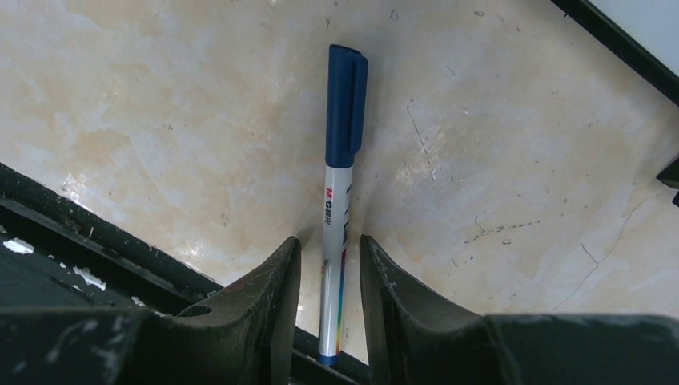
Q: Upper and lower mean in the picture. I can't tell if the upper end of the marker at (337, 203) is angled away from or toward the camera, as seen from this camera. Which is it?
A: Toward.
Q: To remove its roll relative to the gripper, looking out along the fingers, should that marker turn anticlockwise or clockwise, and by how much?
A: Turn it 4° anticlockwise.
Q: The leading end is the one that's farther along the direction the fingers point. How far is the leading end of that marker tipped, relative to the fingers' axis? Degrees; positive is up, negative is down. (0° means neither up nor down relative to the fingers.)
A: 62
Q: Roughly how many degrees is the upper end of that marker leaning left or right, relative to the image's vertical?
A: 4° right.
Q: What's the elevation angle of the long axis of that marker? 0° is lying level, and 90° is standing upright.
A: 0°.
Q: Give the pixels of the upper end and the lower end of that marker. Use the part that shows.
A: (349, 46) and (326, 364)
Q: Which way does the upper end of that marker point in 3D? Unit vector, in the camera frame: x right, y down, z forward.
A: (0.07, -0.93, -0.37)
